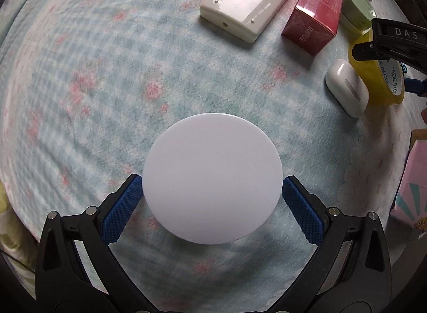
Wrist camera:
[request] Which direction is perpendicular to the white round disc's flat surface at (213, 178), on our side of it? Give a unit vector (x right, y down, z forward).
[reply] x=0.03, y=0.08, z=-1.00
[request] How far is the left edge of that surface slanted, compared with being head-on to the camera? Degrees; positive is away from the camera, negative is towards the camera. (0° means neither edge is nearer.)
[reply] -1
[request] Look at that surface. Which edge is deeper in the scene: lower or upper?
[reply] Lower.
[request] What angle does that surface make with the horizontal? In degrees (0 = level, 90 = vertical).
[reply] 2 degrees.
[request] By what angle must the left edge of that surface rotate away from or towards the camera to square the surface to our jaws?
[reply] Turn it 1 degree away from the camera.
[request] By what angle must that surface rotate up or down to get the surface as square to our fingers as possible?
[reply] Turn it 20 degrees down.
